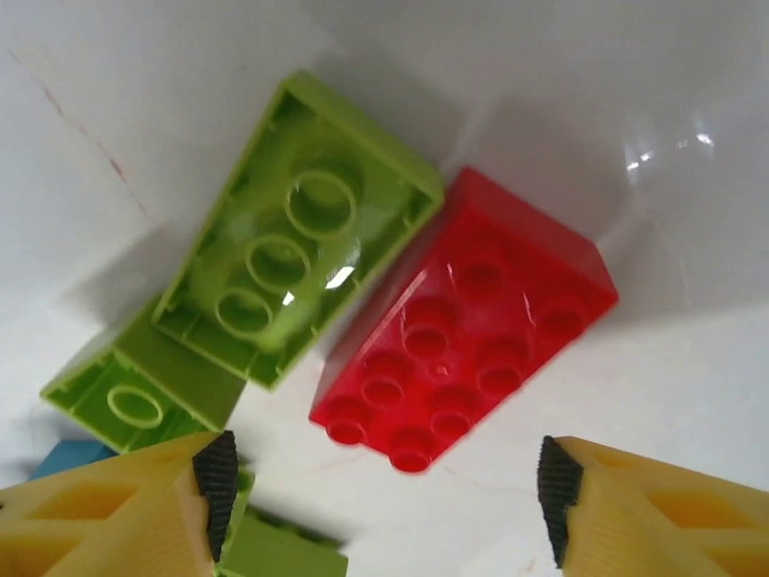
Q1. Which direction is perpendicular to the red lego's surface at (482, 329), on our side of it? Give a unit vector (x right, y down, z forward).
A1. (-0.18, 0.54, -0.83)

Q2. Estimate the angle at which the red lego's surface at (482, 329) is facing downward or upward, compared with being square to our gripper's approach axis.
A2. 6 degrees down.

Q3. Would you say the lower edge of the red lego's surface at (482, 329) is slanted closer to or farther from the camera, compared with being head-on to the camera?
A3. Farther.

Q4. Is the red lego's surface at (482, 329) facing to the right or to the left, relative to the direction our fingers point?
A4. Left.

